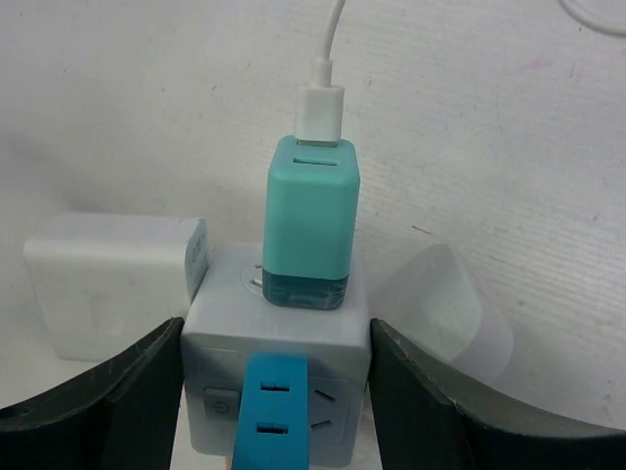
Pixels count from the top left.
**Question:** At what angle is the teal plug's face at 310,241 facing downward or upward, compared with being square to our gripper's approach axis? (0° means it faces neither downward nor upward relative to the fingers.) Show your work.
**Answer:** Normal (right, down, forward): (-0.02, 0.42, -0.91)
Fingers: (-0.05, -0.70, 0.71)
Result: up by 20 deg

